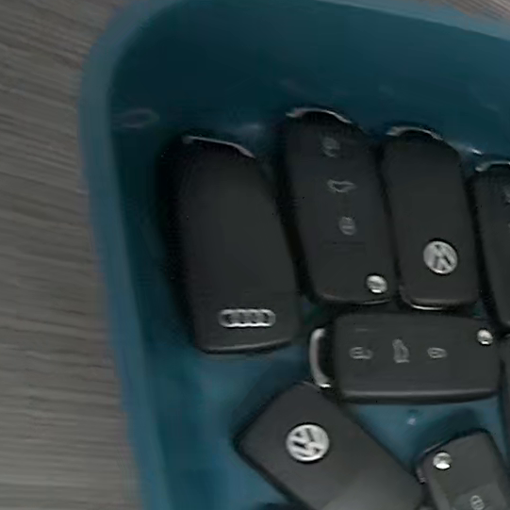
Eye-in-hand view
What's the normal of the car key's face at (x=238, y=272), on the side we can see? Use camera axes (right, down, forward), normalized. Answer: x=0.18, y=-0.25, z=-0.95
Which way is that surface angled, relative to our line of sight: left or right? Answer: Right.
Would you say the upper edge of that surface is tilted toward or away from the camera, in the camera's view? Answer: Away.
